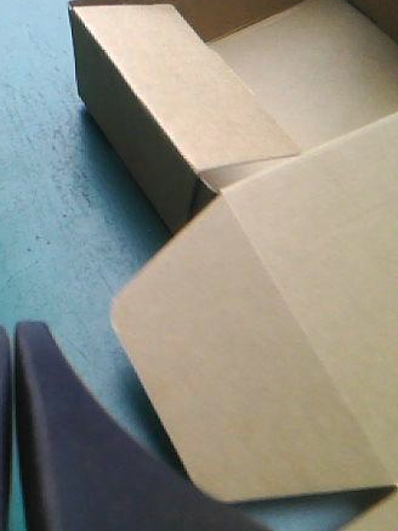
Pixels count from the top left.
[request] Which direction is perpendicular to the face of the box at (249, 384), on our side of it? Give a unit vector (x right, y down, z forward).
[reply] (-0.58, 0.22, -0.79)
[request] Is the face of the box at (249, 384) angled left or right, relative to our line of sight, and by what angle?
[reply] 35° left.
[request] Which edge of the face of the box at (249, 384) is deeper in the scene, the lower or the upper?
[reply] Lower.
